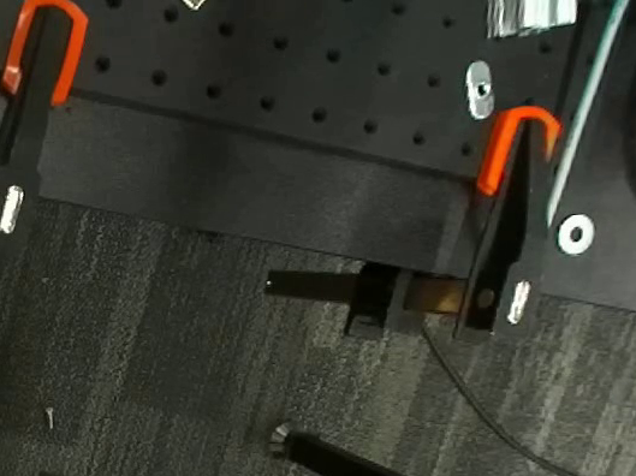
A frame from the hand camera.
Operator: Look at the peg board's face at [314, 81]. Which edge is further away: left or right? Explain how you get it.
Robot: Normal (right, down, forward): [0.46, 0.07, -0.89]
Result: the right edge
